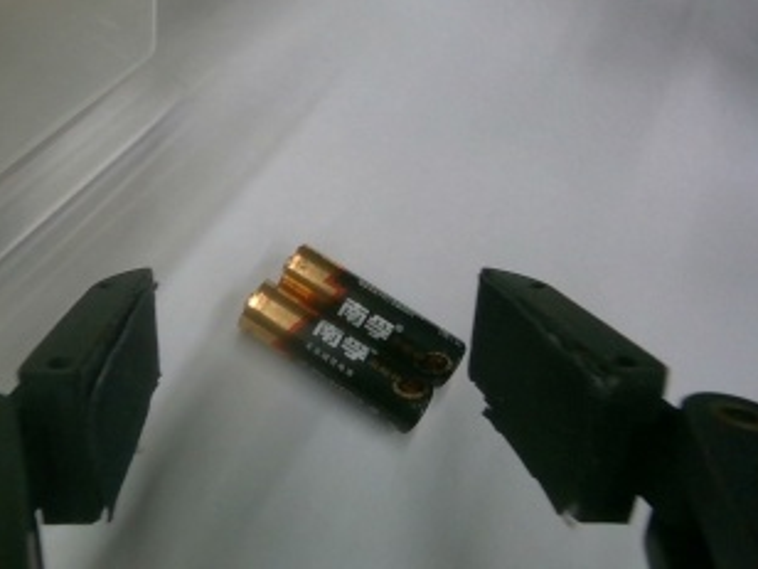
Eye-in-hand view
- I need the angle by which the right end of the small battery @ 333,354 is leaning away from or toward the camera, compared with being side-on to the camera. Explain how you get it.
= Ends: right 424,412; left 247,299
Axis, left to right (right, down, forward): x=0.85, y=0.52, z=0.00
Result: 0°
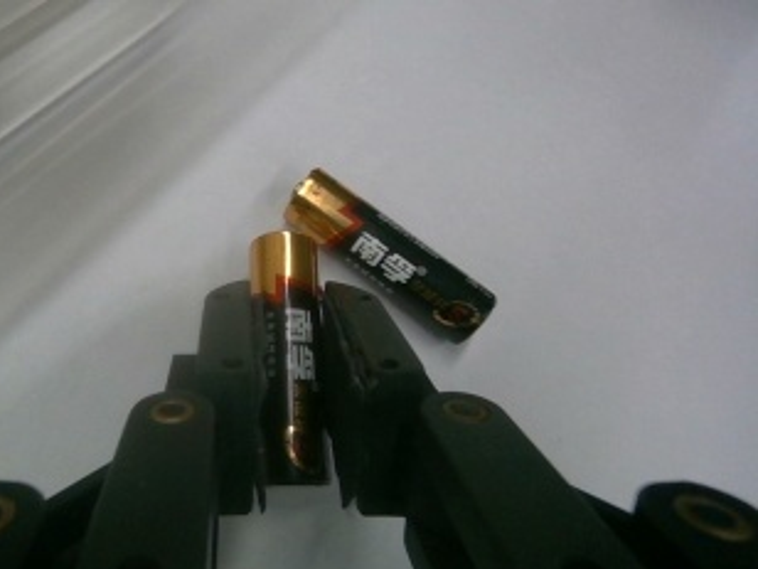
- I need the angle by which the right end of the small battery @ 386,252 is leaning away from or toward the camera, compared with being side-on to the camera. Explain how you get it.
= Ends: right 481,322; left 296,187
Axis, left to right (right, down, forward): x=0.79, y=0.61, z=0.02
Result: 0°
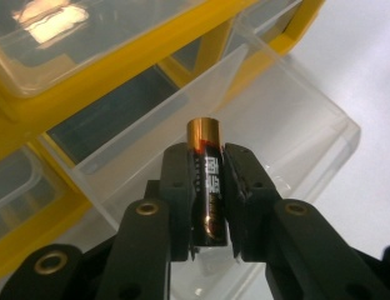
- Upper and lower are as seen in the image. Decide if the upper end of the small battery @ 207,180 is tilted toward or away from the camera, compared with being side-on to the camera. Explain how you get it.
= Ends: upper 203,117; lower 211,246
Axis, lower to upper (right, down, forward): x=-0.04, y=-0.94, z=0.34
Result: away from the camera
